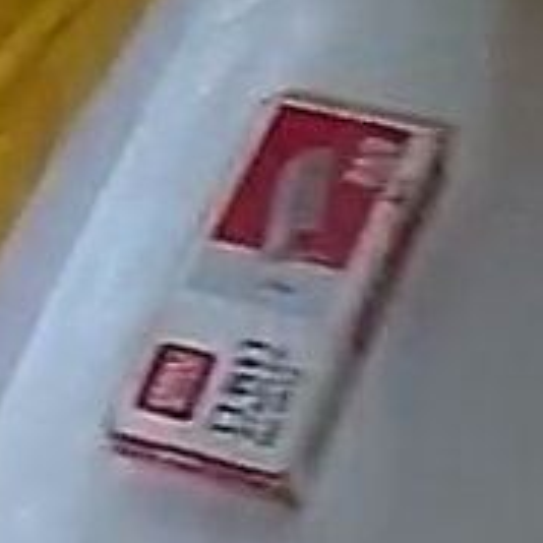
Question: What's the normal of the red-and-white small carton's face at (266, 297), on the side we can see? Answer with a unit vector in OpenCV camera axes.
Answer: [-0.24, -0.49, -0.84]

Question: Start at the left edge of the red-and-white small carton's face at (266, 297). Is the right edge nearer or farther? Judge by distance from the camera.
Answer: Nearer.

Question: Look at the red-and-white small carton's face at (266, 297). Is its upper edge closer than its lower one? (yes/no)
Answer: No.

